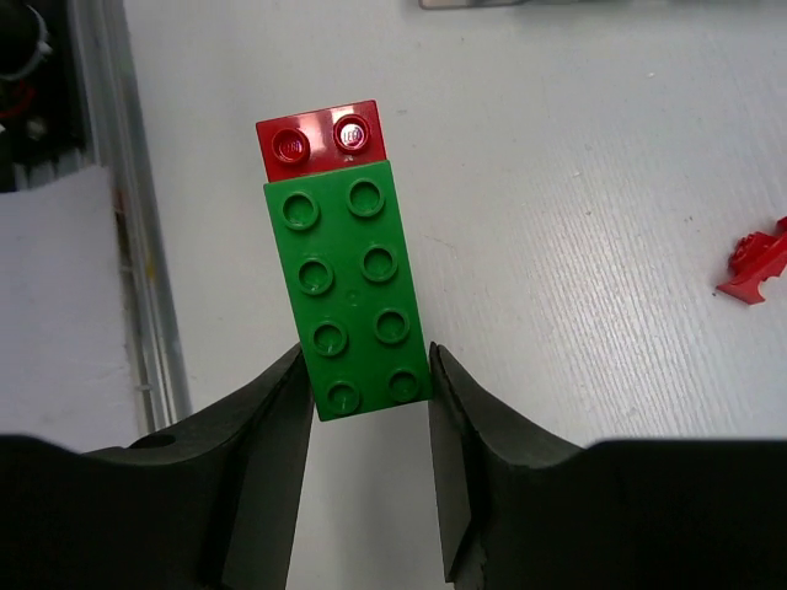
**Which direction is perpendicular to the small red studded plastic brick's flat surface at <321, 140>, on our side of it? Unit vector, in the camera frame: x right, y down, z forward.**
(0.06, 0.02, -1.00)

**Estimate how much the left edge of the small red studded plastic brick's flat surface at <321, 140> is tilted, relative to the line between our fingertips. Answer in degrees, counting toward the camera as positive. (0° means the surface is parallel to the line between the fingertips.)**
3

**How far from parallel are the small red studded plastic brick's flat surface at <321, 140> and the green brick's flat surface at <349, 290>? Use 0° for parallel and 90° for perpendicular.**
8°

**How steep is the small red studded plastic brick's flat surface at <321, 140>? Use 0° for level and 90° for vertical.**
21°

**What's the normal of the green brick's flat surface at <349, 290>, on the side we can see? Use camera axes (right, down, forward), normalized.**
(0.07, 0.16, -0.99)

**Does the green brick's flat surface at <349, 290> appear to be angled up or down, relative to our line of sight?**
down

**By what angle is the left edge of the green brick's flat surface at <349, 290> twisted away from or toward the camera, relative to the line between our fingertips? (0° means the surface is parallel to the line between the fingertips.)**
toward by 4°

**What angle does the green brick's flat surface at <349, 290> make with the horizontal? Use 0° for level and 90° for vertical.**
26°

